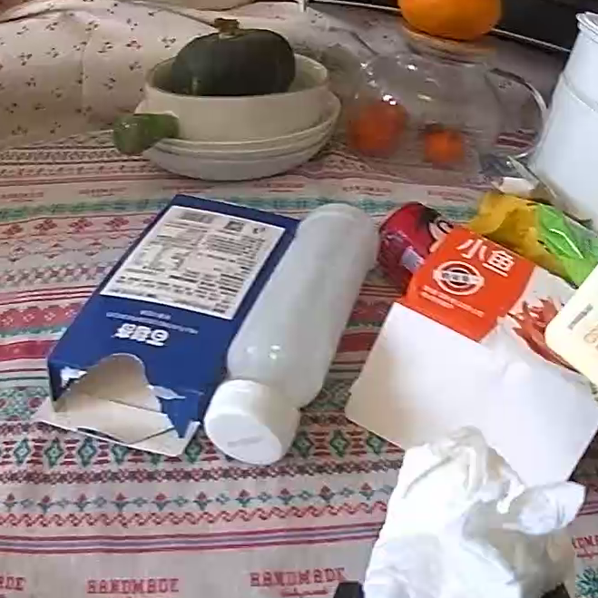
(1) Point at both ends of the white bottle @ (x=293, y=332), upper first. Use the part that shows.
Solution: (x=356, y=207) and (x=238, y=461)
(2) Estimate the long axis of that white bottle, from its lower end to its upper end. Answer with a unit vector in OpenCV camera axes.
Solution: [0.31, -0.64, 0.71]
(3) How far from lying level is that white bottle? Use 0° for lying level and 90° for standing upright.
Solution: 3°
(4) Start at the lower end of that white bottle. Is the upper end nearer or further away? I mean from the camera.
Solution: further away
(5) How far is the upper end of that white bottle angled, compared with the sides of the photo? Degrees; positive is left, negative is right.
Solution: -25
